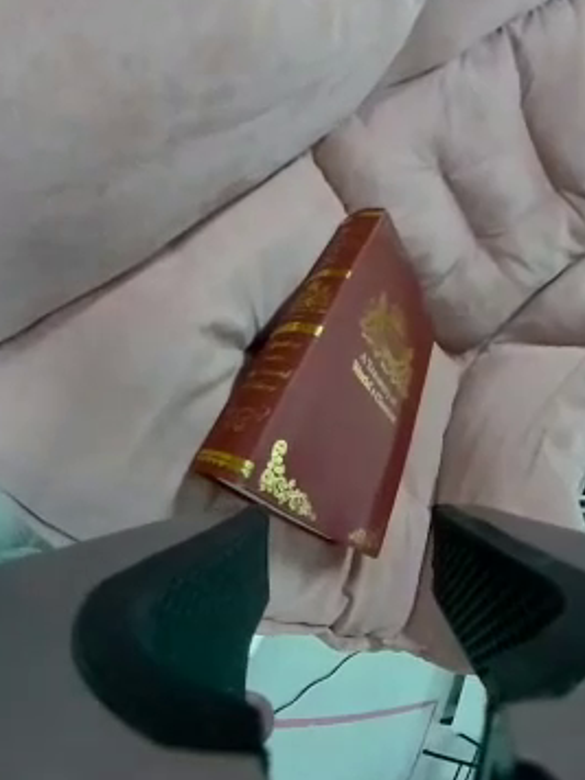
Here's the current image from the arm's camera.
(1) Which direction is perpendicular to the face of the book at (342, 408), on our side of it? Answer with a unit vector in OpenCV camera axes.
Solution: (0.72, 0.01, -0.70)
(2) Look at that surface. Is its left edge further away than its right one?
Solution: nope
